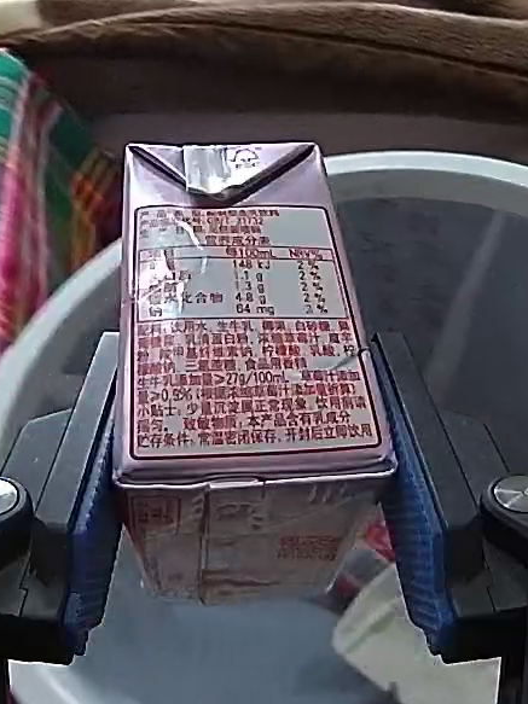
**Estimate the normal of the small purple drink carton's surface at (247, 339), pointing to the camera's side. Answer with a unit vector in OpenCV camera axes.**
(0.05, -0.58, -0.82)

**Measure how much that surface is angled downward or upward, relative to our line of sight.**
Up by 36 degrees.

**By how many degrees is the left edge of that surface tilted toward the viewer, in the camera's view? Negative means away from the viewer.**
2

